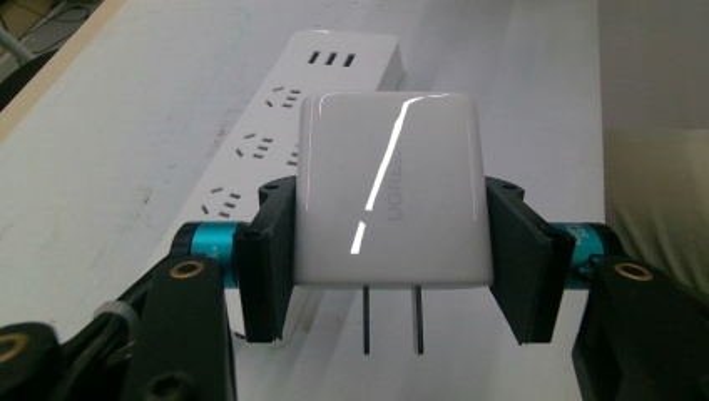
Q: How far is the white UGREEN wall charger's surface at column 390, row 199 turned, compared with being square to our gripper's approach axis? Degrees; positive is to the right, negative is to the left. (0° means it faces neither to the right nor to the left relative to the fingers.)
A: -4
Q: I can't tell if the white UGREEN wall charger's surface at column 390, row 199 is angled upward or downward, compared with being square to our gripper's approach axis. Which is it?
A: up
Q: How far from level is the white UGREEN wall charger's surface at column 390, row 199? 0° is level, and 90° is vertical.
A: 19 degrees
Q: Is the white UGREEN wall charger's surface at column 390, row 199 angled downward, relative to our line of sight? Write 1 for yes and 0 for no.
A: 0
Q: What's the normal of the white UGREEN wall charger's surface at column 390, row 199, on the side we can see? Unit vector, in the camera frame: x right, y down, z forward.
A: x=-0.06, y=-0.22, z=-0.97
